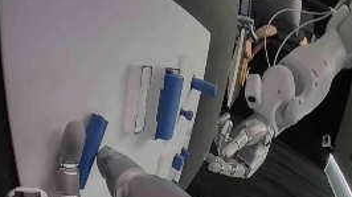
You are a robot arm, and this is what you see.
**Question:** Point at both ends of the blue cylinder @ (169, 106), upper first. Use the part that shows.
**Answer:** (175, 70) and (161, 140)

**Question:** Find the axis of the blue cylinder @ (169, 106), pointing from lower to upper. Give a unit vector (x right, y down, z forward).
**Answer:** x=0.25, y=-0.95, z=-0.19

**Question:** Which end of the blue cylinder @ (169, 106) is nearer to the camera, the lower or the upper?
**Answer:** upper

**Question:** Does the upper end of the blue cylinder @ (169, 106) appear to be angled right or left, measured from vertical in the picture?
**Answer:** right

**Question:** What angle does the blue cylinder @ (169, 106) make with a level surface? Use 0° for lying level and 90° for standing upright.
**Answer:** 3 deg

